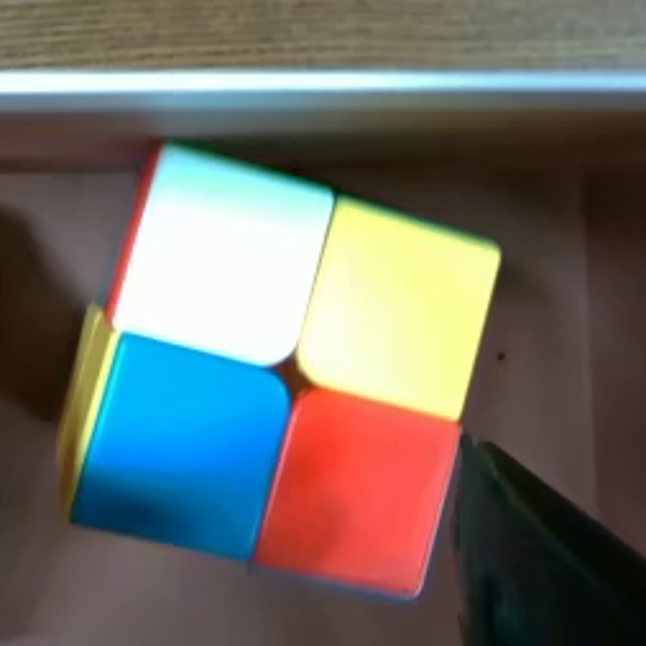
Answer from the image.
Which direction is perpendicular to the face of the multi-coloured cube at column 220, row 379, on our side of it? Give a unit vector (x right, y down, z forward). [0.28, 0.09, -0.95]
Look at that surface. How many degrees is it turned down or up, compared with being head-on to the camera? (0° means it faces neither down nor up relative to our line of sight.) 9 degrees down
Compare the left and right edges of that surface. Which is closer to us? left
